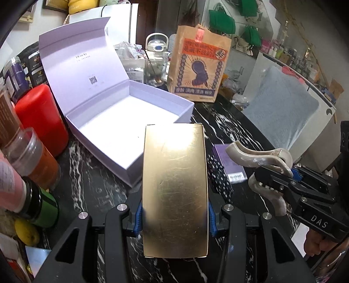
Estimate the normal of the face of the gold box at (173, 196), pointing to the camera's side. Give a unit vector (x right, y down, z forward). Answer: x=0.01, y=-0.36, z=-0.93
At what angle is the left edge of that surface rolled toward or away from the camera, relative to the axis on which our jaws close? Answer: 0 degrees
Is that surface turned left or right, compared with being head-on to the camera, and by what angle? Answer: 0 degrees
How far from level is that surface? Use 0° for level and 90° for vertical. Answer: 22 degrees
